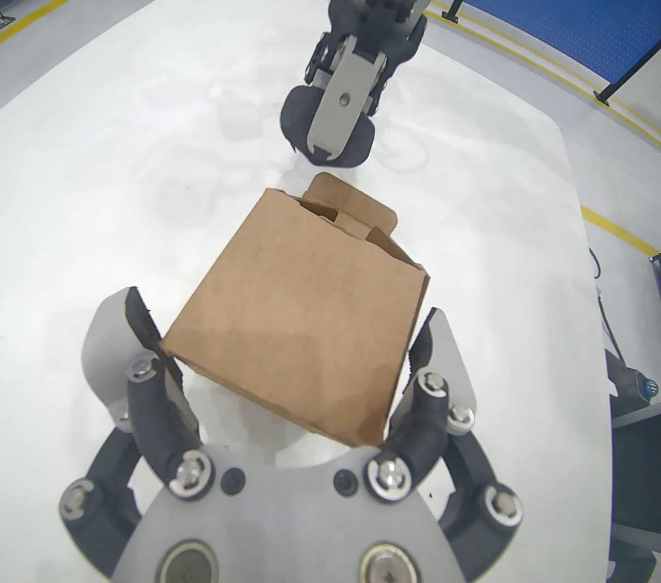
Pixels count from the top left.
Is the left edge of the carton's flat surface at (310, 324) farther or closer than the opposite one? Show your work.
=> Normal (right, down, forward): [0.33, -0.39, -0.86]
Result: Closer
